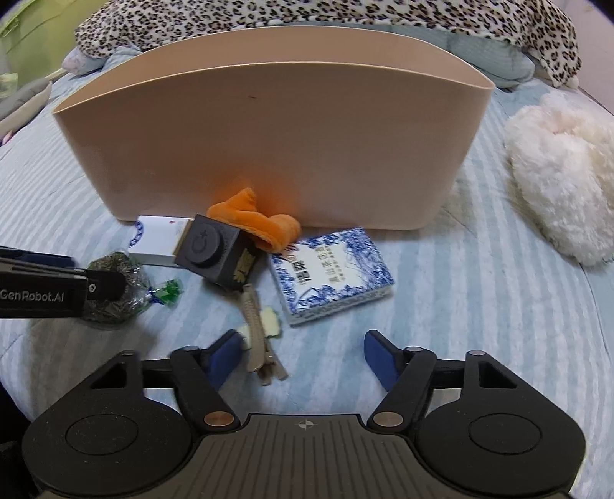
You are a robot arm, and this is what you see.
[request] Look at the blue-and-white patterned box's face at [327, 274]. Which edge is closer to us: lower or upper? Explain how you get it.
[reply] Normal (right, down, forward): (0.06, -0.62, -0.78)
Result: The lower edge
